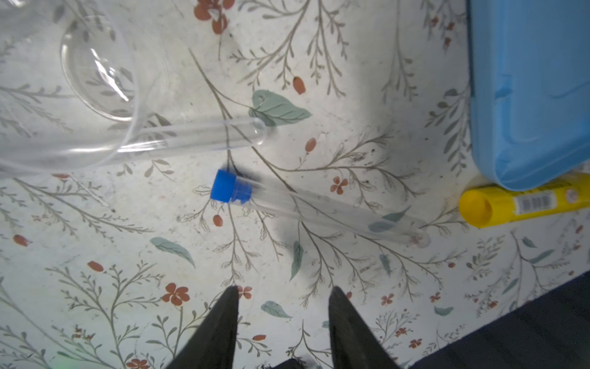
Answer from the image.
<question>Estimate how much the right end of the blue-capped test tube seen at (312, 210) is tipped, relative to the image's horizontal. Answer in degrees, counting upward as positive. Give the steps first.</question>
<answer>Ends: right (429, 241); left (213, 183)
Result: -15</answer>
